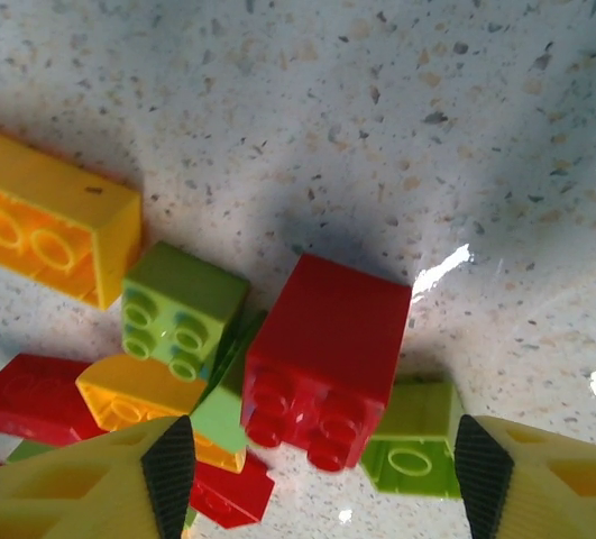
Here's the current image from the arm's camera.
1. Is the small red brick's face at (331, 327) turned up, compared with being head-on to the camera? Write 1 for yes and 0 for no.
1
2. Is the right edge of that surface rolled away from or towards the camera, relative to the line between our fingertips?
Away.
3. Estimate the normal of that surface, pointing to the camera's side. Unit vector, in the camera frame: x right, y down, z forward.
x=0.13, y=-0.73, z=-0.67
